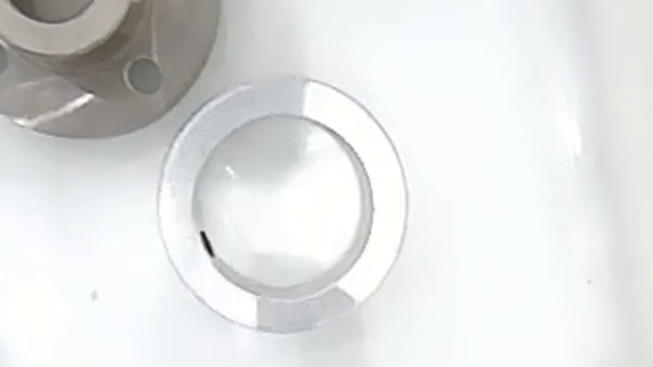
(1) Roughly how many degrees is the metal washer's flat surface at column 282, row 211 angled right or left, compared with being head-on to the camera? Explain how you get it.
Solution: Normal (right, down, forward): [0.06, 0.04, -1.00]
Result: 0°.
